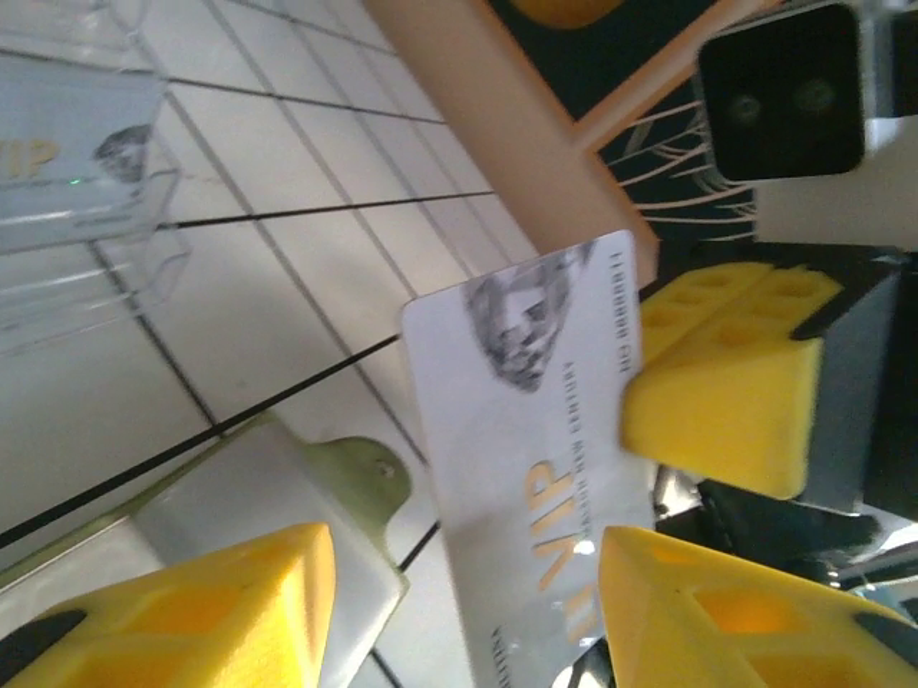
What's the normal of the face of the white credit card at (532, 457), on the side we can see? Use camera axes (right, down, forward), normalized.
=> (0.59, 0.15, -0.79)
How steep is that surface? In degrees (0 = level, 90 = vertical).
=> 43°
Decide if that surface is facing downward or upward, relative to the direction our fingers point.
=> up
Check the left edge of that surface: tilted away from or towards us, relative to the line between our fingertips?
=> towards
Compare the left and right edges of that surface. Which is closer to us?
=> left
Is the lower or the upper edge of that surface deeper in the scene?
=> lower
